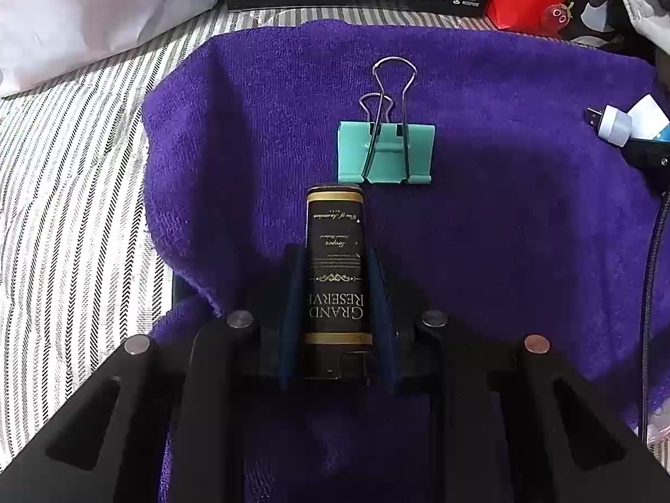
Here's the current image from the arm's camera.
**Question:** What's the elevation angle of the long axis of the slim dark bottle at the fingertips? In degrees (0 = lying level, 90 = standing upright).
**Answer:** 1°

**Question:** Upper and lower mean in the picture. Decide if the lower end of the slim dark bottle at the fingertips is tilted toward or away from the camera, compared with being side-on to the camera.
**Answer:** toward the camera

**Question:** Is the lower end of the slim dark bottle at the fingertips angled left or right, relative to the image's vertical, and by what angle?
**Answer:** 0°

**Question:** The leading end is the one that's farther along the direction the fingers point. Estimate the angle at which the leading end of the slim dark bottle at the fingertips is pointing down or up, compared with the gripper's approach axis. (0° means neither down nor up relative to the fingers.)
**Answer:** up by 40°

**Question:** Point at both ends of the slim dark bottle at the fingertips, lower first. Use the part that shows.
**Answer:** (336, 379) and (336, 185)

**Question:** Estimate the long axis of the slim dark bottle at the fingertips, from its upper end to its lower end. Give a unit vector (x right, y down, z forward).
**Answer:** [0.00, 0.94, -0.34]

